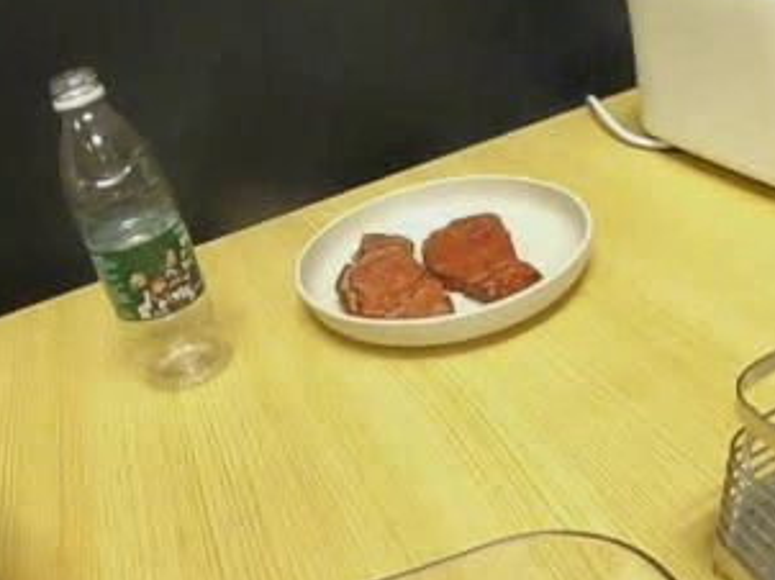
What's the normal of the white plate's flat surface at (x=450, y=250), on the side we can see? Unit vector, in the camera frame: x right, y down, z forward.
(-0.25, -0.80, -0.55)

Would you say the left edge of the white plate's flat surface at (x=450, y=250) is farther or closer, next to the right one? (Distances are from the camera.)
Farther.

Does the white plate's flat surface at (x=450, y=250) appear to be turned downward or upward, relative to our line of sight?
Up.

